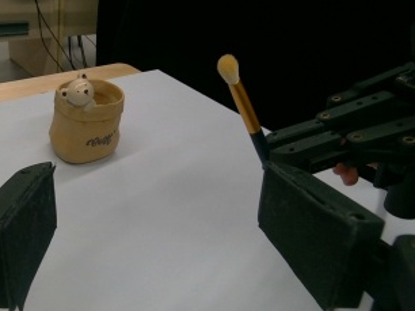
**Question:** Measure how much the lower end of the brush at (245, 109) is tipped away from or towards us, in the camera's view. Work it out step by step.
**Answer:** Ends: lower (268, 162); upper (223, 56)
Axis, upper to lower (right, down, forward): [0.38, 0.66, 0.65]
Result: 37° away from us

